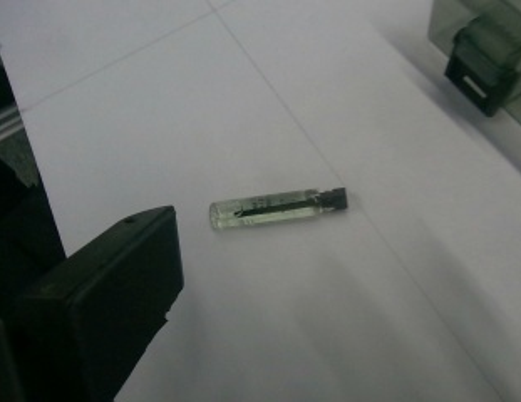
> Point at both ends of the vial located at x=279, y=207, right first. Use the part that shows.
x=346, y=198 and x=210, y=216
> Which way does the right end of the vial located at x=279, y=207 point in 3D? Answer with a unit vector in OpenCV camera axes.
(0.96, -0.14, -0.23)
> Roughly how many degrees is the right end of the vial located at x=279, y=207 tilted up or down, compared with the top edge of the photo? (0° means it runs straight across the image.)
8° up
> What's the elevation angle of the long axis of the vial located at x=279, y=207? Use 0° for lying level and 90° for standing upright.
1°
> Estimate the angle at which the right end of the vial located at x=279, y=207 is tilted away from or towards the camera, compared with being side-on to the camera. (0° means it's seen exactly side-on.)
11° towards the camera
